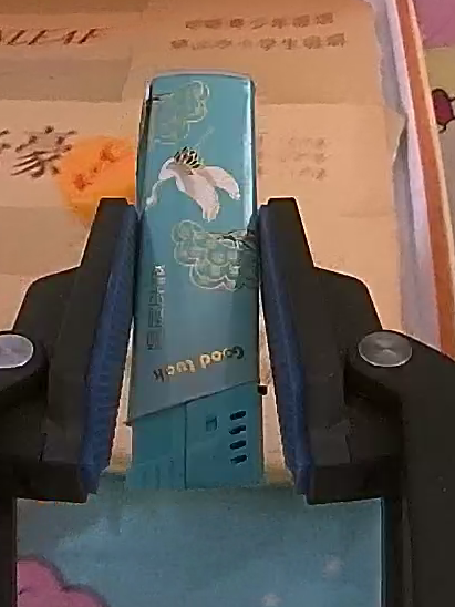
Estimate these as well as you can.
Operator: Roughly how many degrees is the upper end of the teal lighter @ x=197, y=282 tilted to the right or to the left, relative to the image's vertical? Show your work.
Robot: Ends: upper x=206, y=72; lower x=189, y=489
Result: 2° to the right
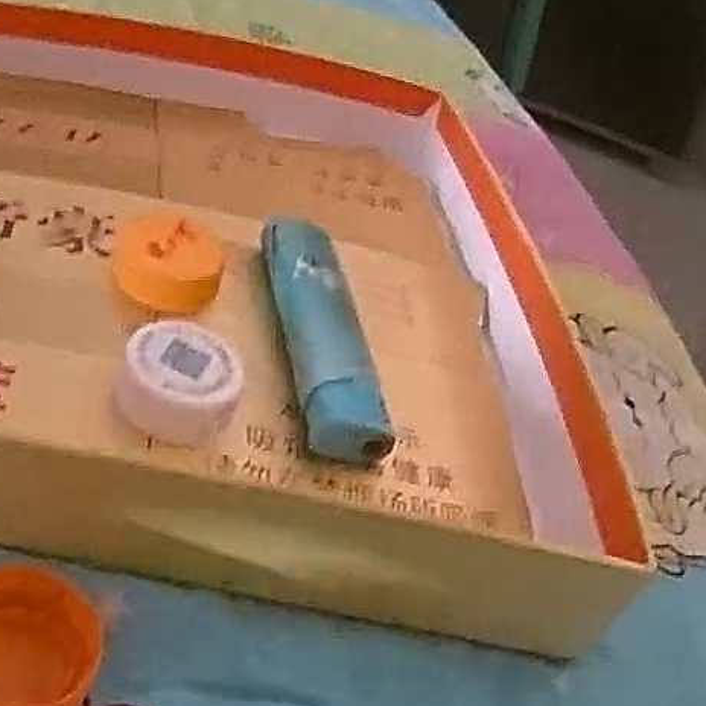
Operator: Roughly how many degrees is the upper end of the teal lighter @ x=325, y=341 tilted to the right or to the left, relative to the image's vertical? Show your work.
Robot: Ends: upper x=286, y=214; lower x=357, y=470
Result: 16° to the left
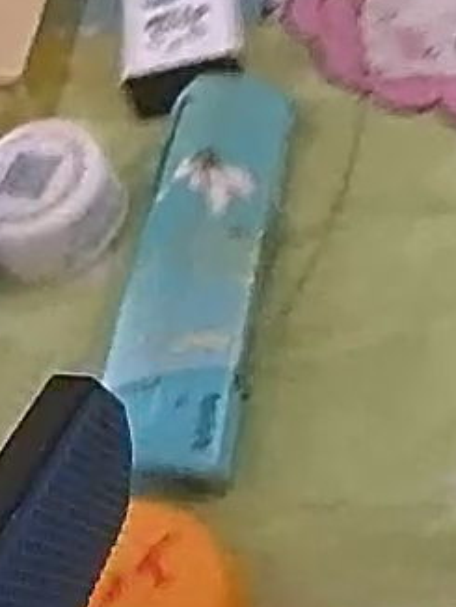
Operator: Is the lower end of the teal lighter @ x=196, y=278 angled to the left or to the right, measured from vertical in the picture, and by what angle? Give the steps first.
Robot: Ends: lower x=165, y=484; upper x=233, y=73
Result: 9° to the left
